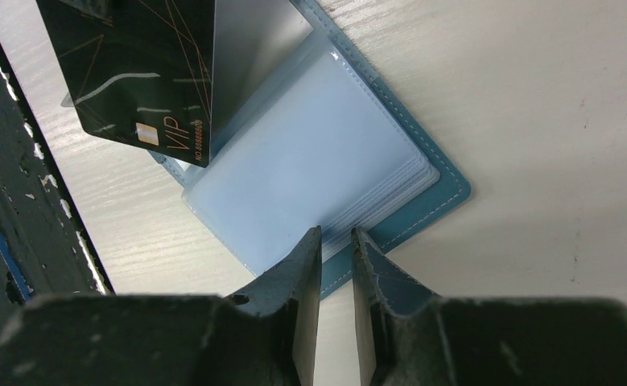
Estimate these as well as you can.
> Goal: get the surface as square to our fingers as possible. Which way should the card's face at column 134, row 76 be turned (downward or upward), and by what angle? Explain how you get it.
Normal (right, down, forward): (-0.08, 0.75, -0.65)
Fingers: (0.05, -0.77, 0.63)
Result: Turn it downward by 2°
